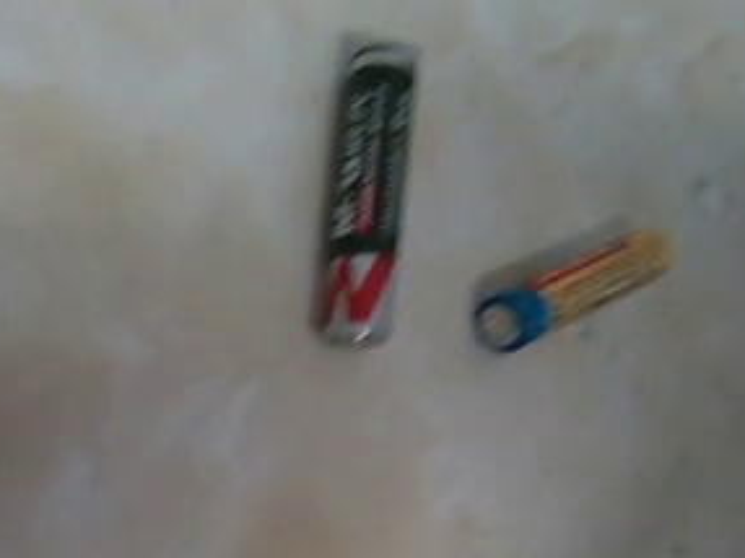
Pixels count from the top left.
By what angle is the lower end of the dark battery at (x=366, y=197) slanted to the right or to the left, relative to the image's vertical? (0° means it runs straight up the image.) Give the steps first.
Ends: lower (x=353, y=343); upper (x=381, y=36)
Result: Left by 5 degrees.
